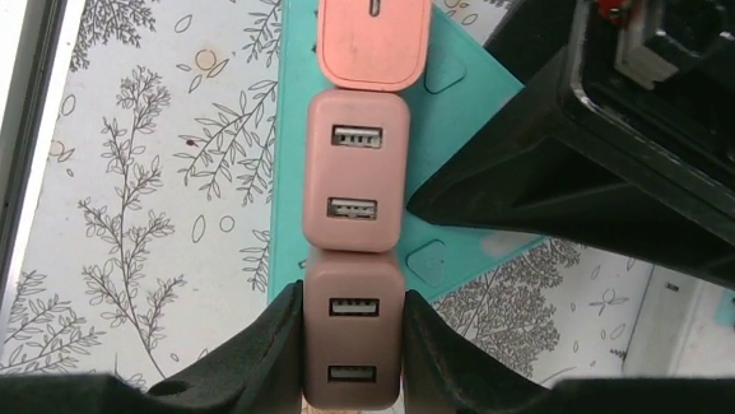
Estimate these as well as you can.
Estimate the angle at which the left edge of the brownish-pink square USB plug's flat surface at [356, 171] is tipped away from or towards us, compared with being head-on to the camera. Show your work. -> Normal (right, down, forward): x=0.08, y=0.09, z=-0.99
Result: towards by 3 deg
